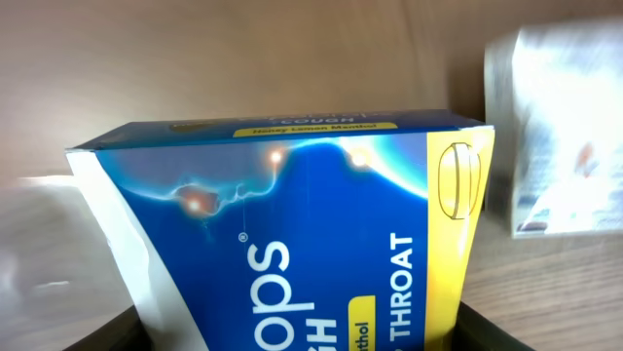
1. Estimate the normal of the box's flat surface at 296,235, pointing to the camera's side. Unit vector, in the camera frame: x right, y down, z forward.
x=0.01, y=0.25, z=-0.97
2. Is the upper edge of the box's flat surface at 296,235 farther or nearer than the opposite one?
Nearer
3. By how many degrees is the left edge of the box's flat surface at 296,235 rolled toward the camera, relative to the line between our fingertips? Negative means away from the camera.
1
